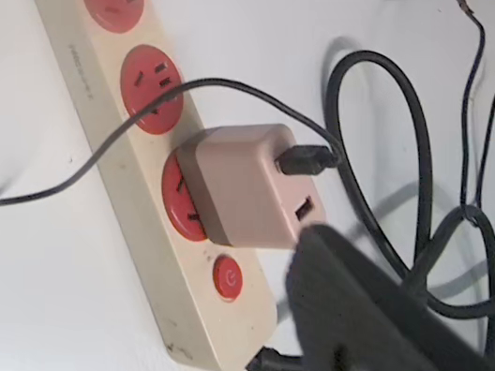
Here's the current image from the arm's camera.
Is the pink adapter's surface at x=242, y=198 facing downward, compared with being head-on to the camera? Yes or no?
yes
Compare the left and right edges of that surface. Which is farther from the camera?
the left edge
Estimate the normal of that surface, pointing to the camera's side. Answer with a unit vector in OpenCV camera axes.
[-0.54, 0.44, -0.72]
